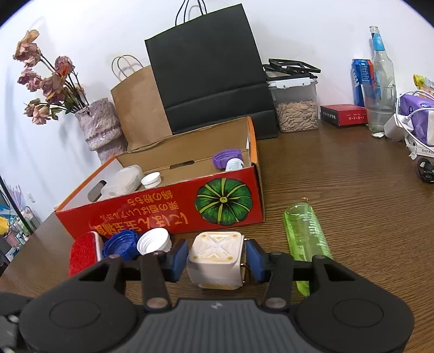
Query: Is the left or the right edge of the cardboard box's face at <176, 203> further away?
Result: left
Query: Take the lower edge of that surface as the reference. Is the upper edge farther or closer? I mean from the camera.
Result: closer
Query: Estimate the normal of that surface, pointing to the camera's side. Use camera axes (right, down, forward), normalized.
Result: x=-0.10, y=0.50, z=-0.86
